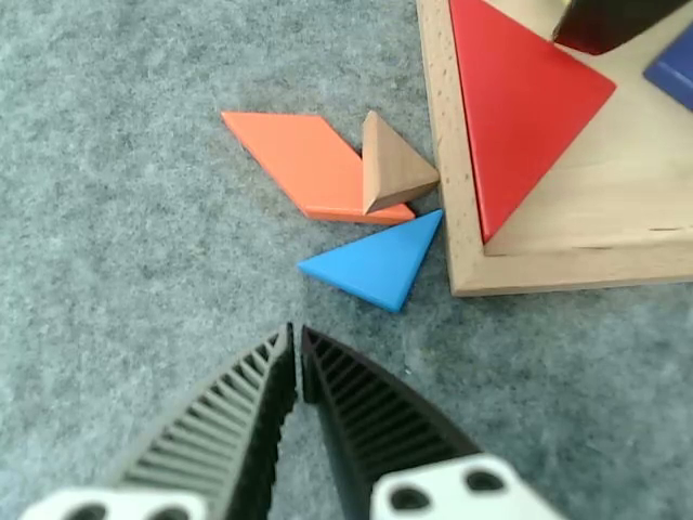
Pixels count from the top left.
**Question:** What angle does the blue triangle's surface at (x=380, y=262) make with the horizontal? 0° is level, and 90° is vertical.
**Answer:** 3°

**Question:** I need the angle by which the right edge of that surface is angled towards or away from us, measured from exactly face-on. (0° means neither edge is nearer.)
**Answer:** 2° towards us

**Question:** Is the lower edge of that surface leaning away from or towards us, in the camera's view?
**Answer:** Towards us

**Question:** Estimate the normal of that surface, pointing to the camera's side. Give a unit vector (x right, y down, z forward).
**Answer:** [-0.11, -0.30, -0.95]

